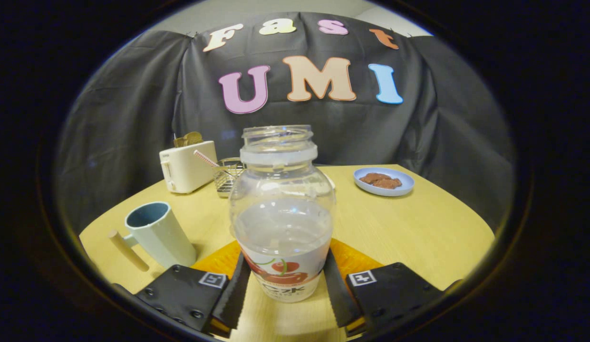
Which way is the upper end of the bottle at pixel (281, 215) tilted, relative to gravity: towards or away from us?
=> away
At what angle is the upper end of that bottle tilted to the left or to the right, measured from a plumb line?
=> 2° right
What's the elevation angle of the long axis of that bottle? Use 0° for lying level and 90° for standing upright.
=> 73°
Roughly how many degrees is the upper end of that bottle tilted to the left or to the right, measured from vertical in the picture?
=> 6° left
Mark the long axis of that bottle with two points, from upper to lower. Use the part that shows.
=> (274, 126) and (292, 302)
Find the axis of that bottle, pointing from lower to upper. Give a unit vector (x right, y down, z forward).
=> [-0.06, -1.00, -0.03]
